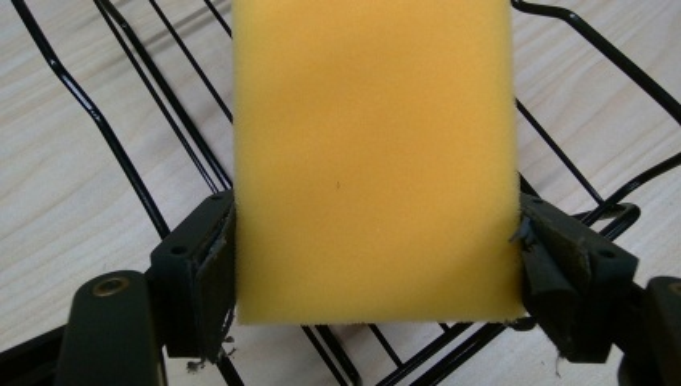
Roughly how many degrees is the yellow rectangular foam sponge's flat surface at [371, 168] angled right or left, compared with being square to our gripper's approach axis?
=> left by 1°
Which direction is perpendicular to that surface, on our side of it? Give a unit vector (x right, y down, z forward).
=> (-0.02, -0.01, -1.00)
